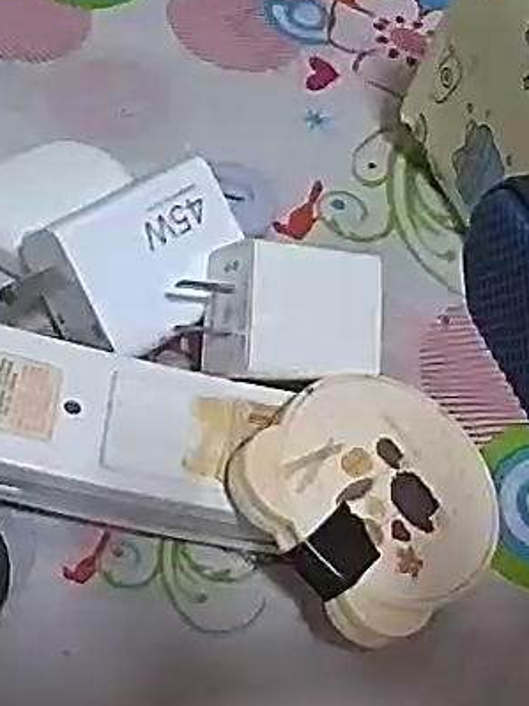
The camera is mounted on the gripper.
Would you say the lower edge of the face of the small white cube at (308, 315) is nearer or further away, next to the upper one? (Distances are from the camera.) Nearer
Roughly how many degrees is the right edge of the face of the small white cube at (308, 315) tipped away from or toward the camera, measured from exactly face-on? 34 degrees away from the camera
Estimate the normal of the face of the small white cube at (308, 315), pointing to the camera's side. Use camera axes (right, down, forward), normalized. [0.51, -0.16, -0.84]
